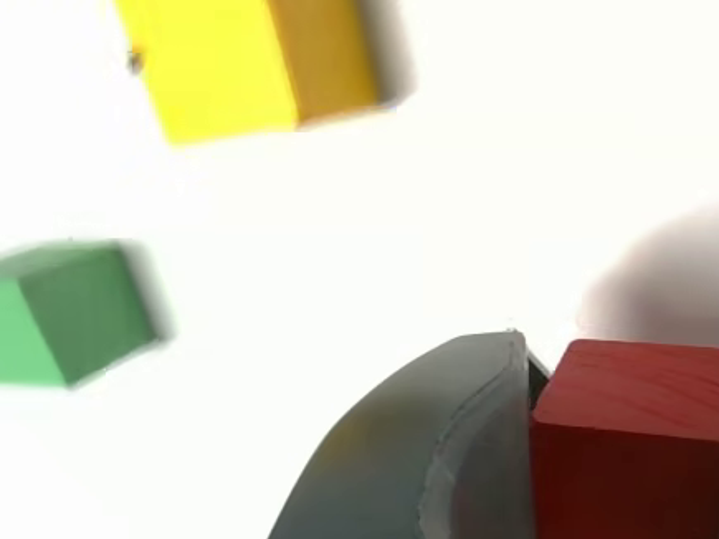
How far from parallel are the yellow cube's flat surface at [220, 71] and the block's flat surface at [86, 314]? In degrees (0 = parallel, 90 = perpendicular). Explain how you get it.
Normal (right, down, forward): x=-0.47, y=0.30, z=-0.83
Other normal: x=0.86, y=-0.06, z=-0.51
Result: 90 degrees.

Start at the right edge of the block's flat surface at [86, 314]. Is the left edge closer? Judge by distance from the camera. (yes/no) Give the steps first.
Normal (right, down, forward): x=0.86, y=-0.06, z=-0.51
Result: Yes.

